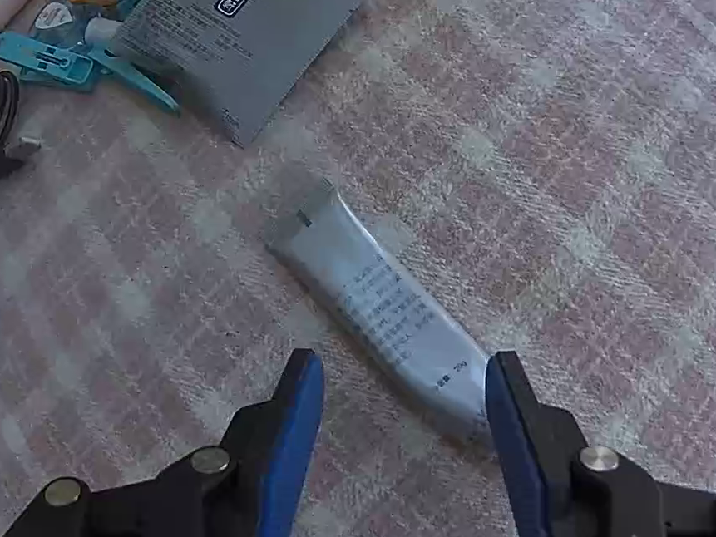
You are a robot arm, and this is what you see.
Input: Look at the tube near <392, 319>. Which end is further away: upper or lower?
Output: The upper end
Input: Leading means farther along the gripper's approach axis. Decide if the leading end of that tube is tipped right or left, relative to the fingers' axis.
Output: Left
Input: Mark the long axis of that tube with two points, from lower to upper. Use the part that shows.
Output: <496, 428> and <291, 207>
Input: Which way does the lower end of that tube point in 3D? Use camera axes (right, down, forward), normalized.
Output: [0.64, 0.71, -0.29]
